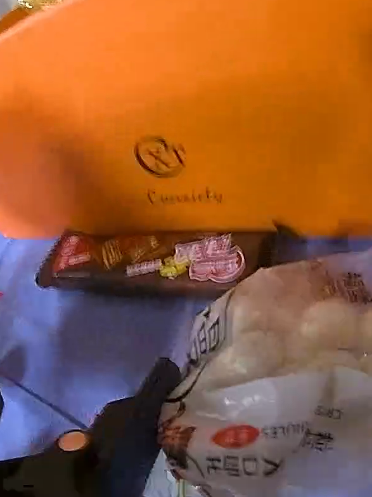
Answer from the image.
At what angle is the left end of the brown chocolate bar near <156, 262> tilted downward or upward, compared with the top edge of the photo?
1 degree downward.

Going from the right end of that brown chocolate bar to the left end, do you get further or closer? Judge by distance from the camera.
Further.

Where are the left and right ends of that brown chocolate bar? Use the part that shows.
<35, 264> and <278, 261>

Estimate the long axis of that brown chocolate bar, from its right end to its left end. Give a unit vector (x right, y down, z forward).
(-0.87, 0.02, 0.50)

